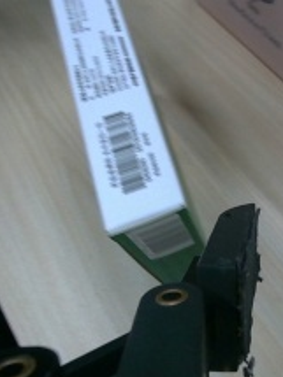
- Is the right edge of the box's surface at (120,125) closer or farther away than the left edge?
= closer
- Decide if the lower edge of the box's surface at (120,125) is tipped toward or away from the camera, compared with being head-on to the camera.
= toward
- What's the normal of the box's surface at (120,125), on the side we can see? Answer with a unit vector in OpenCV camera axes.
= x=-0.30, y=-0.47, z=-0.83
